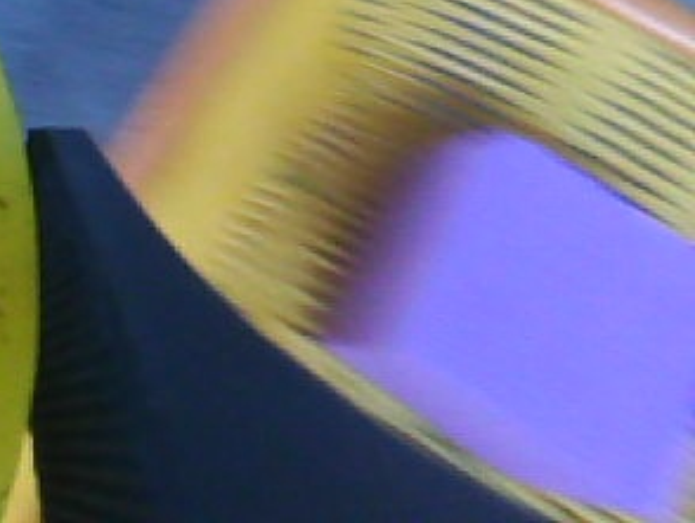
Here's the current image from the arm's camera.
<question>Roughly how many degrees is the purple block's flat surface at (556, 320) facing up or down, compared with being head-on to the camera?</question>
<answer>up by 2°</answer>
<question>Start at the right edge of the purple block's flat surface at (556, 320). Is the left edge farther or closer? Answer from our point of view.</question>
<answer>closer</answer>
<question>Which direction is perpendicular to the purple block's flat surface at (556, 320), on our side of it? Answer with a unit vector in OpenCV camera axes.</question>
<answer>[0.39, -0.05, -0.92]</answer>
